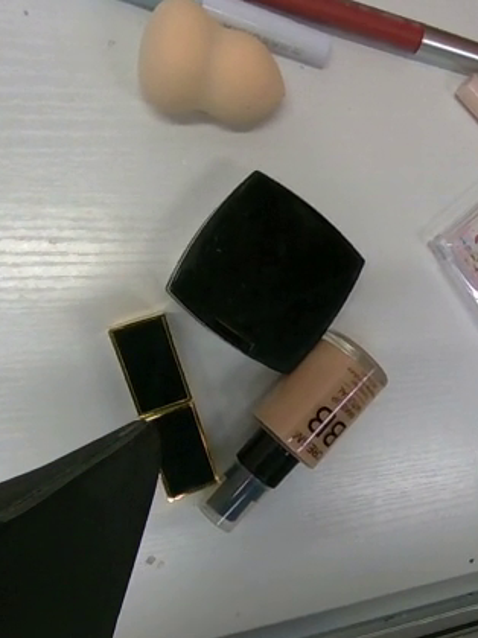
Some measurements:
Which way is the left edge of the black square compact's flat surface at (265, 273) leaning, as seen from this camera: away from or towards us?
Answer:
Towards
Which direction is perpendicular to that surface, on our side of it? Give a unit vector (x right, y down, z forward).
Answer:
[0.19, 0.04, -0.98]
